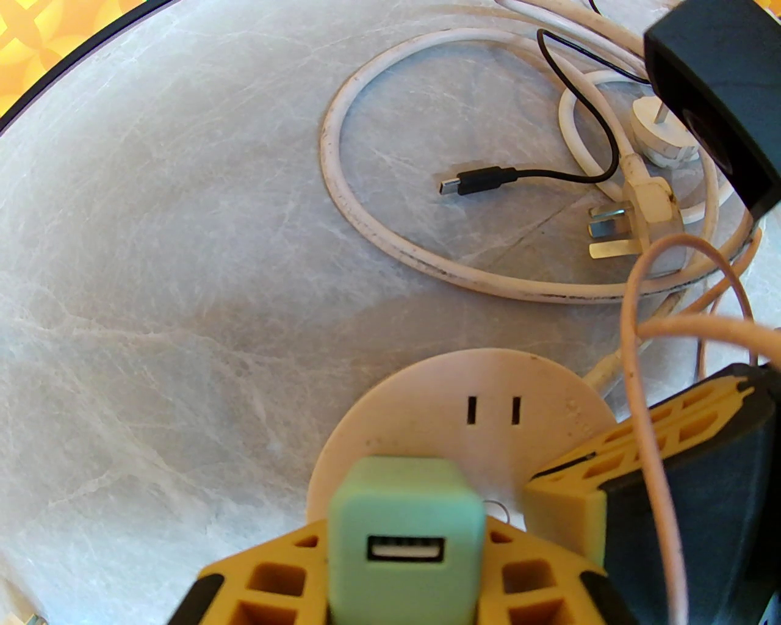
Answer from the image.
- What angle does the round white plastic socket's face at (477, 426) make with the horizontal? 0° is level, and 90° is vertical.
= 1 deg
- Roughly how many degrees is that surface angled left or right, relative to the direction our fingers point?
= left by 3 deg
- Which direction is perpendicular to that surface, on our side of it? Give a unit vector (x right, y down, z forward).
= x=0.01, y=-0.13, z=-0.99
